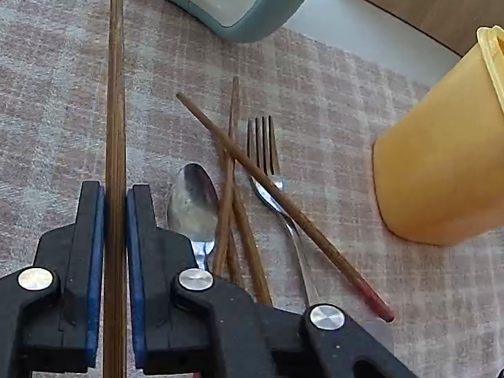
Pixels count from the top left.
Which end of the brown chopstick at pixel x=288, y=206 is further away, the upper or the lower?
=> The lower end.
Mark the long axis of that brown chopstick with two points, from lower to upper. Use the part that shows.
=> x=393, y=320 and x=177, y=92
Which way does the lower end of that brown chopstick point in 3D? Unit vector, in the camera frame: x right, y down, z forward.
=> [0.69, 0.71, 0.14]
